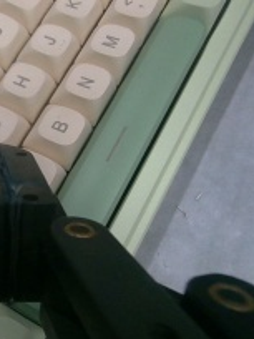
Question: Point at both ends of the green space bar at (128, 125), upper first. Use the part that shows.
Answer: (195, 13) and (74, 217)

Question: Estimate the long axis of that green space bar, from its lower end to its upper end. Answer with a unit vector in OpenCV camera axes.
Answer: x=0.42, y=-0.79, z=0.46

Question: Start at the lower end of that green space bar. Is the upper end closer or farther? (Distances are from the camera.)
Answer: Farther.

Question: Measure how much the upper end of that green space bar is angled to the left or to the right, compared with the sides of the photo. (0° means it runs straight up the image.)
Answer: Right by 31 deg.

